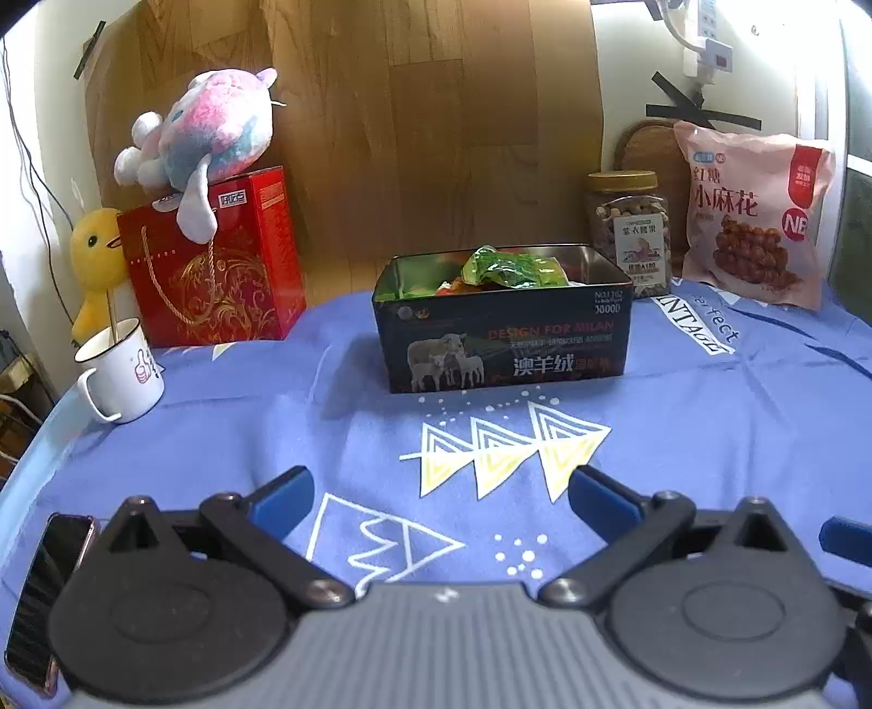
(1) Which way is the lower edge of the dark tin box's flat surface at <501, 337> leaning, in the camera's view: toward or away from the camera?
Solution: away
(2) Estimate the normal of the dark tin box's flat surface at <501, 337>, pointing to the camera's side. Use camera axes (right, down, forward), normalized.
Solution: [-0.01, 0.49, -0.87]
